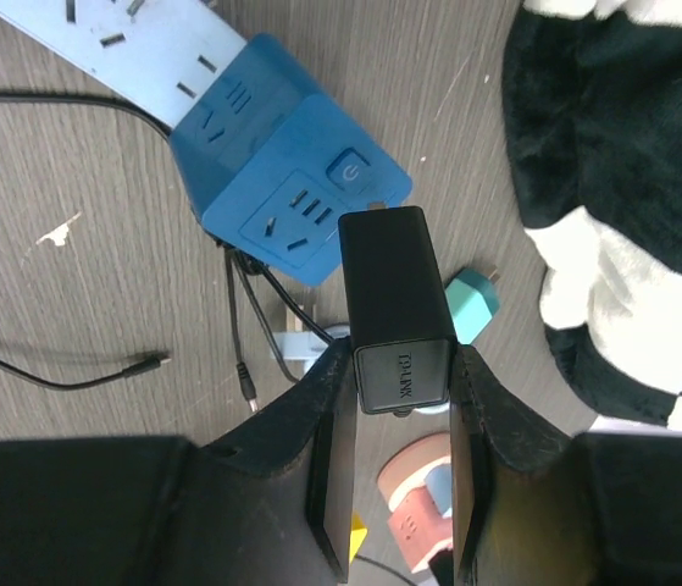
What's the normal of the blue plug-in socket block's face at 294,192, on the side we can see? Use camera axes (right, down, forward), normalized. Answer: [0.38, 0.61, -0.70]
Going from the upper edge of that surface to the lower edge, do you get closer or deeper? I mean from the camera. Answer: Deeper
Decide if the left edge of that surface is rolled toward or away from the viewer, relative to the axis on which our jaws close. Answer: Toward
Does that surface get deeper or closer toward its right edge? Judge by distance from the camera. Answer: Deeper
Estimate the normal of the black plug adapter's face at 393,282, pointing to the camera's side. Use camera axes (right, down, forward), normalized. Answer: [-0.07, -0.66, -0.75]
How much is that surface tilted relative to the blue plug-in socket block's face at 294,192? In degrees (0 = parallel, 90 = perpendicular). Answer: 85°
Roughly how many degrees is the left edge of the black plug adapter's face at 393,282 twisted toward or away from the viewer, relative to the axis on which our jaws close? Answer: 1° toward
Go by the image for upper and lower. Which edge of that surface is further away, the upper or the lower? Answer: Upper
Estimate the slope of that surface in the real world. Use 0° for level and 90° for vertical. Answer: 86°
